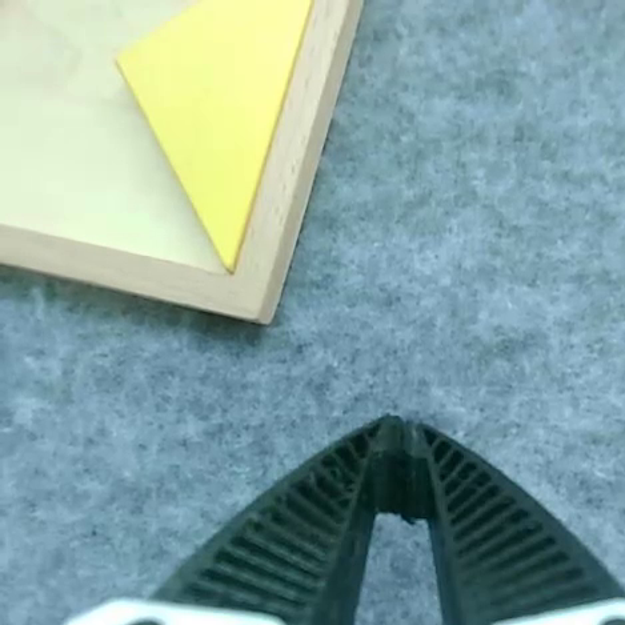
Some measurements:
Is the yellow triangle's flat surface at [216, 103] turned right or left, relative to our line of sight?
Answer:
Left.
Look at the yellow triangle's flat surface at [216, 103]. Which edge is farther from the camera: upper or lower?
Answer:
Upper.
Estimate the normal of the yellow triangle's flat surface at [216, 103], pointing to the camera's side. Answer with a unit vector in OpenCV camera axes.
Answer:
x=-0.33, y=-0.17, z=-0.93
